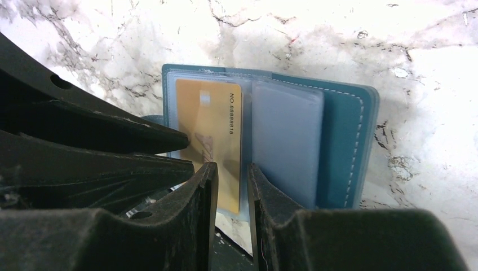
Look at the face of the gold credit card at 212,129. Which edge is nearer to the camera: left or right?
Right.
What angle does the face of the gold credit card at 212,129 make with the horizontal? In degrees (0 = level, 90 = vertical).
1°.
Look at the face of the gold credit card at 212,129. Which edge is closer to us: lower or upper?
Upper.
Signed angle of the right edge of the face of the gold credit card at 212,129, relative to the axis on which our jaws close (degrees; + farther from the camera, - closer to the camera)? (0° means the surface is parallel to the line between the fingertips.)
-35
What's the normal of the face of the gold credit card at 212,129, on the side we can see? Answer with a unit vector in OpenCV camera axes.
[-0.59, 0.25, -0.77]
